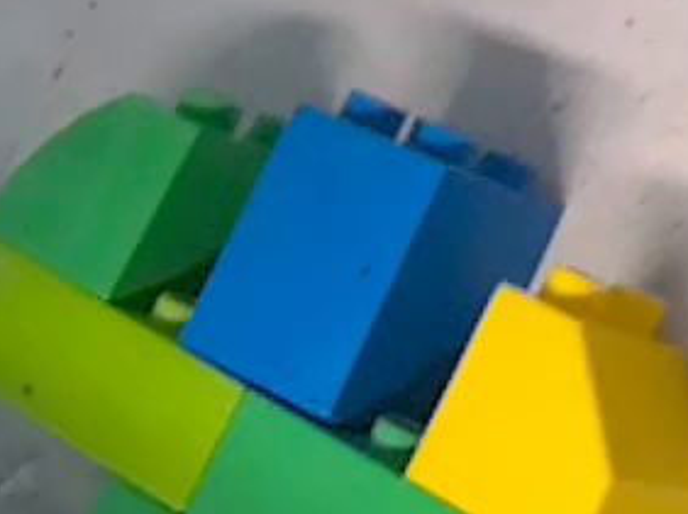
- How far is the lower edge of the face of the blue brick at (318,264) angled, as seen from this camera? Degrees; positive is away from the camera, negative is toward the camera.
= -14
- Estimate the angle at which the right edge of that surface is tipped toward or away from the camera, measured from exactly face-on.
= Toward by 40 degrees.
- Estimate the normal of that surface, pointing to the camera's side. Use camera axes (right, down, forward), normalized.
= (-0.62, -0.20, -0.76)
